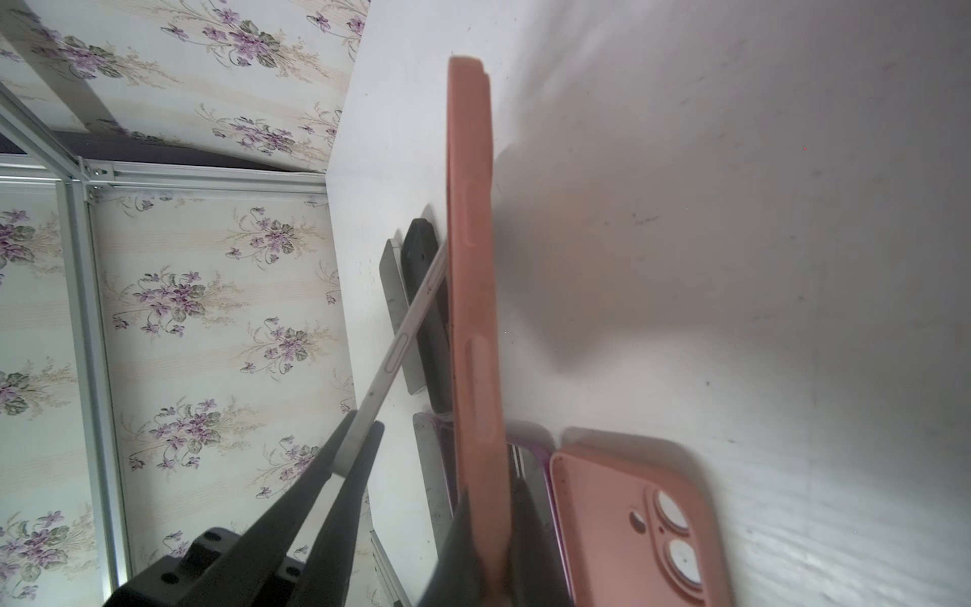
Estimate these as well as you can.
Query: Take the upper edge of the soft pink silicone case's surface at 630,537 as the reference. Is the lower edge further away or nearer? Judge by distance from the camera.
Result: further away
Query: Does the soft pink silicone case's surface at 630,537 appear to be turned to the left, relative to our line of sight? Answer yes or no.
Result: yes
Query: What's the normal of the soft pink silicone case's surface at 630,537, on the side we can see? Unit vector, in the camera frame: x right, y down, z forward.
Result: x=-0.83, y=0.11, z=-0.55
